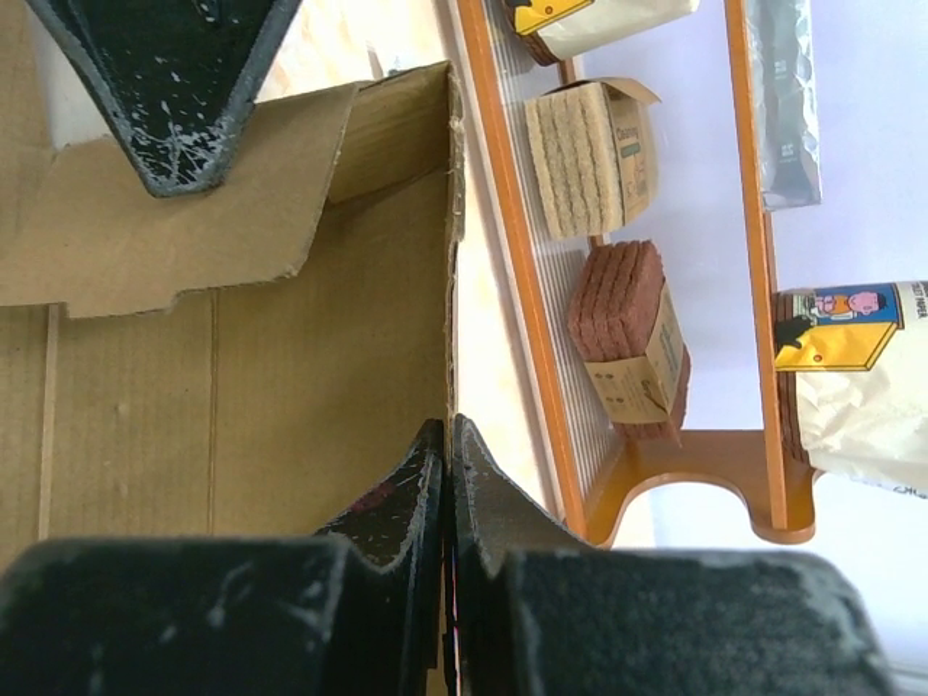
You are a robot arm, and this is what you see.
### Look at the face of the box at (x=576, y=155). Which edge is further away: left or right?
the left edge

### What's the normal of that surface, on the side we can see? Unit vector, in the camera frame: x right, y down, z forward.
[-0.45, 0.38, -0.81]

